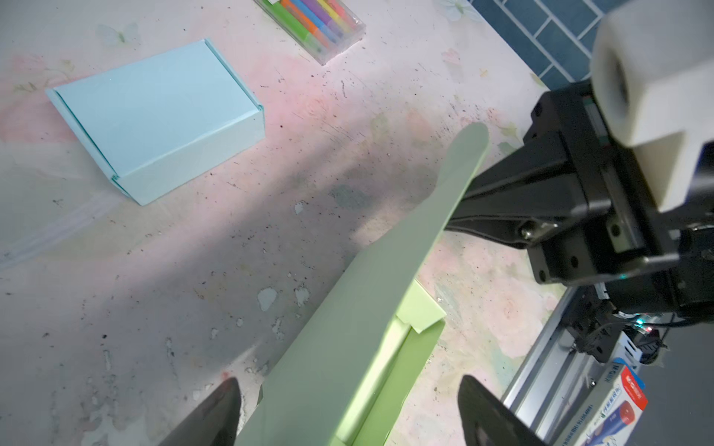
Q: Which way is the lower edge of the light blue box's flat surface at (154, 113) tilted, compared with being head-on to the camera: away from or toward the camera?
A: Toward the camera.
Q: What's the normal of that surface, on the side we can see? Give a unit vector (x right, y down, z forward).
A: (0.28, -0.36, -0.89)
